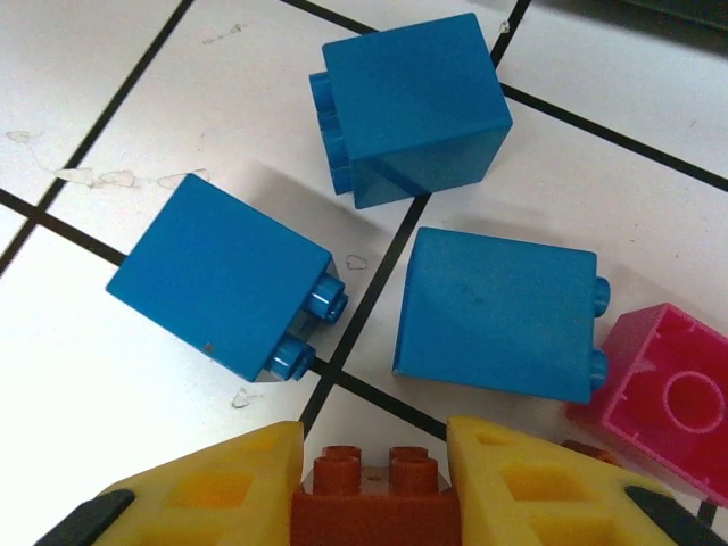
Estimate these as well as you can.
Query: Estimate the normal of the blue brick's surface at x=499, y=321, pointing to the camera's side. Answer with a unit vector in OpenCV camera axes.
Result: x=-0.02, y=-0.24, z=-0.97
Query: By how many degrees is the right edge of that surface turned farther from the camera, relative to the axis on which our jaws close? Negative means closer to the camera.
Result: 0
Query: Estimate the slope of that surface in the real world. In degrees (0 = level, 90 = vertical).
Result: 1 degree
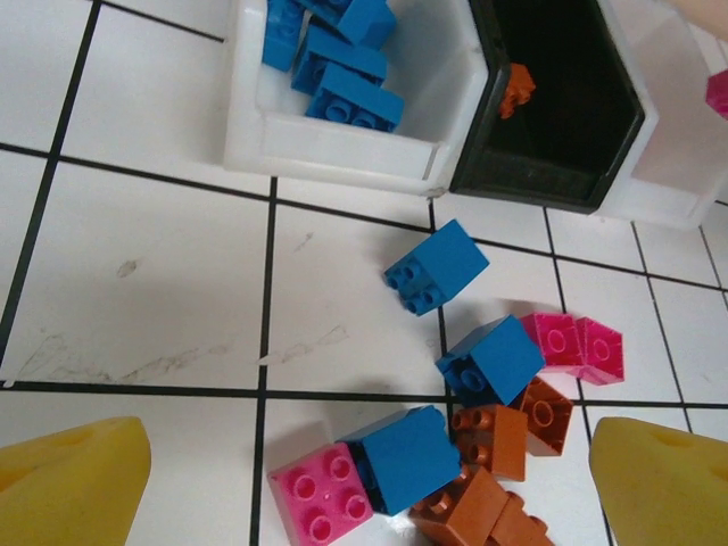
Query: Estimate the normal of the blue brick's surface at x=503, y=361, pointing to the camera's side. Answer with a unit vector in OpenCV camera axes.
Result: x=0.40, y=-0.36, z=-0.84
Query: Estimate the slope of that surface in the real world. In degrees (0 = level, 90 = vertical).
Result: 1 degree
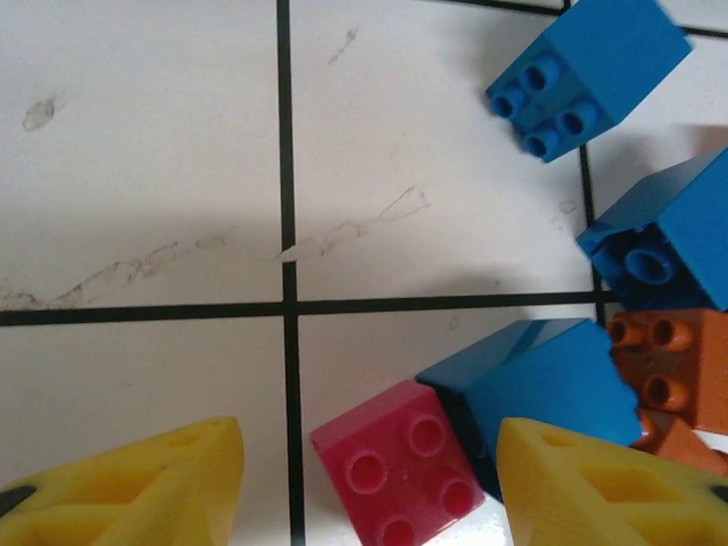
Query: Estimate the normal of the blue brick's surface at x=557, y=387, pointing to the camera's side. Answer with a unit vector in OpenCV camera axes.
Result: x=0.22, y=-0.13, z=-0.97
